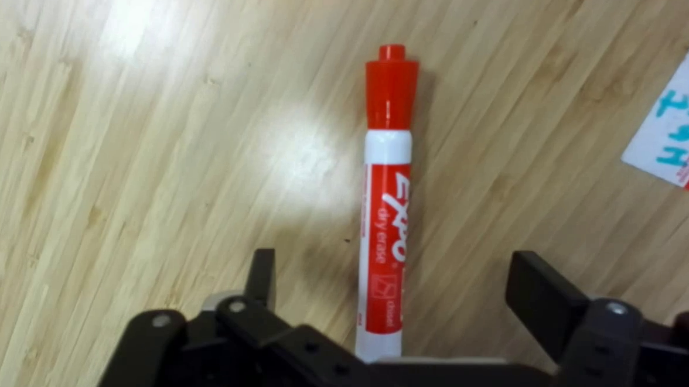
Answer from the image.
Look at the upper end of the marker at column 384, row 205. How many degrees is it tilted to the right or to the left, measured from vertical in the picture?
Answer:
3° to the right
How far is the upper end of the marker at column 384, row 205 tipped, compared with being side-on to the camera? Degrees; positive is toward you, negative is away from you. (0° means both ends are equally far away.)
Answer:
12
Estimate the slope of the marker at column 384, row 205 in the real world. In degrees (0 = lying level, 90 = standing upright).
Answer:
2°
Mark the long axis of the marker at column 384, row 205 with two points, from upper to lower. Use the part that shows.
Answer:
column 393, row 44 and column 375, row 362
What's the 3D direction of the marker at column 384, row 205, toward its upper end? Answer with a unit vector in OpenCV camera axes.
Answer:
x=0.04, y=-0.99, z=-0.16
